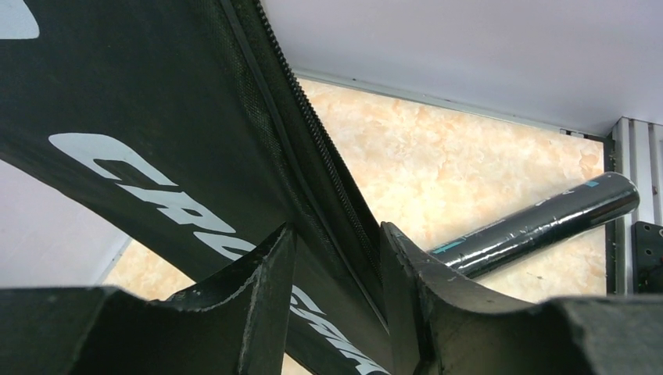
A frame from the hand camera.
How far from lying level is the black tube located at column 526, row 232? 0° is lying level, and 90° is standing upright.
0°
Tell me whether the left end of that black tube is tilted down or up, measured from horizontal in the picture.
down
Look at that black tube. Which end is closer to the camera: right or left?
left
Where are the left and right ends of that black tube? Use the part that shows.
column 438, row 269 and column 635, row 186
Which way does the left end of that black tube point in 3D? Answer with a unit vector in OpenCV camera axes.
x=-0.93, y=0.34, z=-0.12
